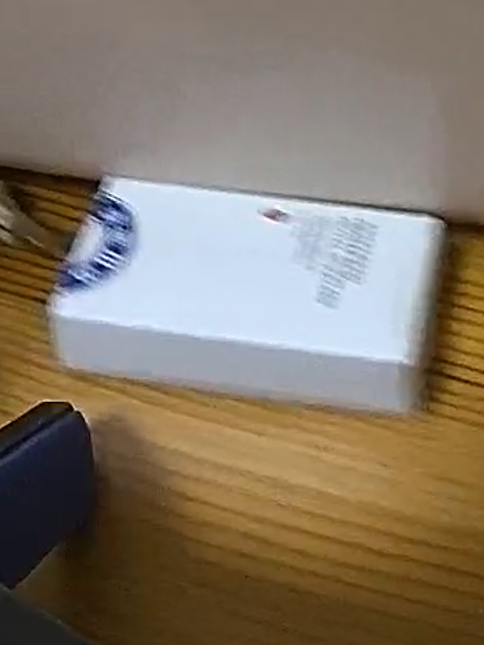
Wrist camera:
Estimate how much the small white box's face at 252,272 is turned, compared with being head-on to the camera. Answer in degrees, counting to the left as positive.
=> 10
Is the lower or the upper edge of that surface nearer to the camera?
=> lower
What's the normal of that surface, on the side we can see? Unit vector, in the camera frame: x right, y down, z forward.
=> (-0.14, -0.58, -0.80)
